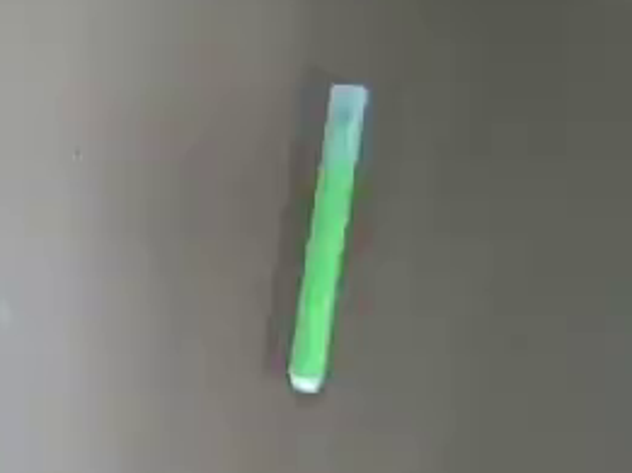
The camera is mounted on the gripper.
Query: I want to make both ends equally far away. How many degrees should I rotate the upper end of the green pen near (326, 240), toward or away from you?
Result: 0°
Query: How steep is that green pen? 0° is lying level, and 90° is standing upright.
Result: 5°
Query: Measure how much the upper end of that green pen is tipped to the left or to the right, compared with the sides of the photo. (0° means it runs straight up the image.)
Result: To the right by 9°
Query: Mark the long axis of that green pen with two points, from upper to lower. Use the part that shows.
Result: (352, 85) and (301, 392)
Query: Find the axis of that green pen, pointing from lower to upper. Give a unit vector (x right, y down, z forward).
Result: [0.15, -0.99, 0.00]
